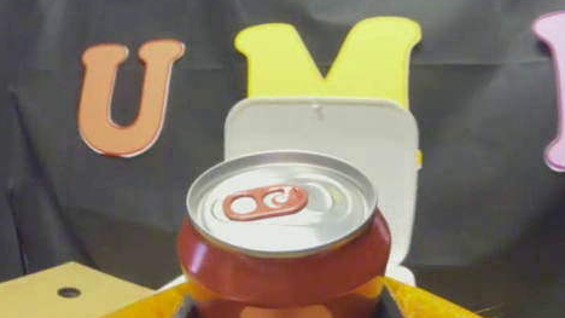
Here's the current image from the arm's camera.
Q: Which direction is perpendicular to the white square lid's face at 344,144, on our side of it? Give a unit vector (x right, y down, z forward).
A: (-0.29, 0.13, -0.95)
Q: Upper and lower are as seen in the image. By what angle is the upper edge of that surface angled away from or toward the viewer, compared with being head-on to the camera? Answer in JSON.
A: {"direction": "toward", "degrees": 5}
